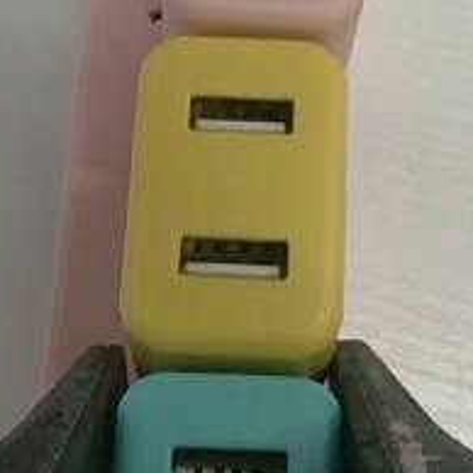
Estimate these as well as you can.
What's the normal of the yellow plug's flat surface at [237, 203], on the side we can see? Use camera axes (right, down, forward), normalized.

x=-0.02, y=-0.32, z=-0.95

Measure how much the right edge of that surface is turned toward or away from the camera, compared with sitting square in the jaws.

Toward the camera by 1 degree.

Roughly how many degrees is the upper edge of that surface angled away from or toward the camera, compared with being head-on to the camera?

Away from the camera by 21 degrees.

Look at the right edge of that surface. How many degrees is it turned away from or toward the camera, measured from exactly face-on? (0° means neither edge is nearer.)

Toward the camera by 1 degree.

